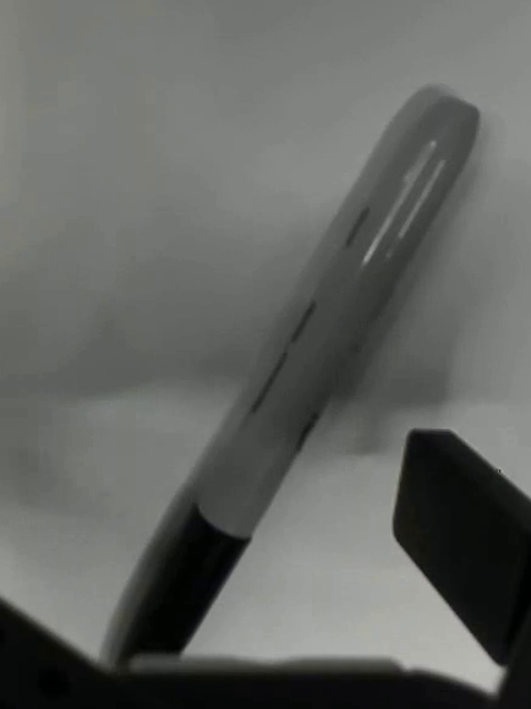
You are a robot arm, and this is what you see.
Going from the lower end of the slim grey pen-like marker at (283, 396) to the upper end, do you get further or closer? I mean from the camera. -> closer
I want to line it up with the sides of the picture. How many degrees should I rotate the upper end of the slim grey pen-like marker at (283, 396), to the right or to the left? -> turn it 30 degrees left
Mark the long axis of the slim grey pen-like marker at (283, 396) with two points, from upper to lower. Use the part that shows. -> (456, 94) and (125, 673)
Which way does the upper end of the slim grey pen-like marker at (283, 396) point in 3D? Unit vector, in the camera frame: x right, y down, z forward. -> [0.46, -0.87, -0.20]
